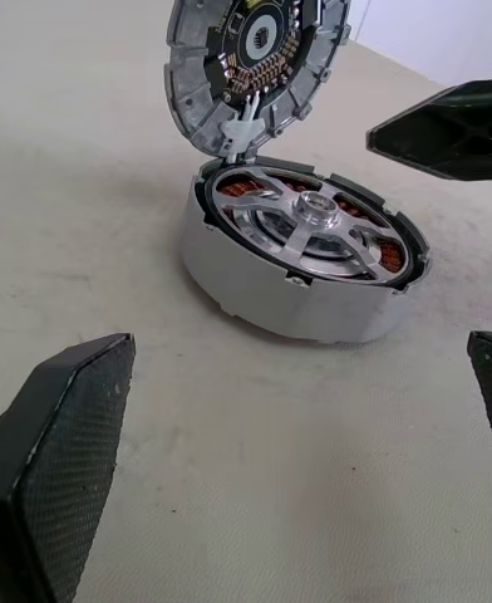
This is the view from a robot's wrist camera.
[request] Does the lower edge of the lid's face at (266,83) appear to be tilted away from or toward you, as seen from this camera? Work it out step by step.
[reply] Normal (right, down, forward): [0.70, 0.50, -0.50]
Result: Away from me.
